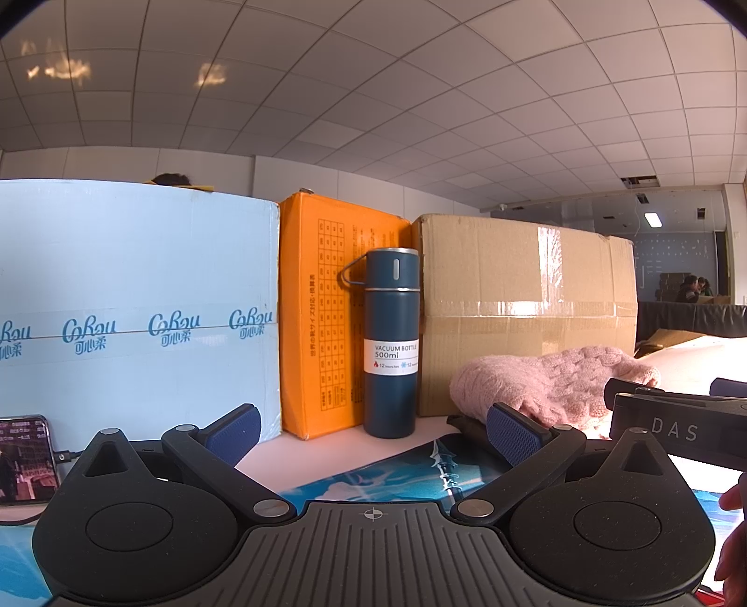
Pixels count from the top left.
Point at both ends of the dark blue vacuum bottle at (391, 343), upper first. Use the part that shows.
(392, 247) and (389, 438)

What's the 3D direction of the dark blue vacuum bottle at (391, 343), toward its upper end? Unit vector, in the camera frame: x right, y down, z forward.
x=0.01, y=-1.00, z=-0.01

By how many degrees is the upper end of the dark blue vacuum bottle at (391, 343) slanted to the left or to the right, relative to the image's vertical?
to the right by 1 deg

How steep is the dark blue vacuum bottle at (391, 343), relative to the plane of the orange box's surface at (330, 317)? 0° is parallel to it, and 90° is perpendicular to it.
2 deg

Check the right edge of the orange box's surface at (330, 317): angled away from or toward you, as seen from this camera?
away from me

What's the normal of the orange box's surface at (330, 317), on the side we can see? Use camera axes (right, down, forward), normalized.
x=0.70, y=-0.02, z=-0.72

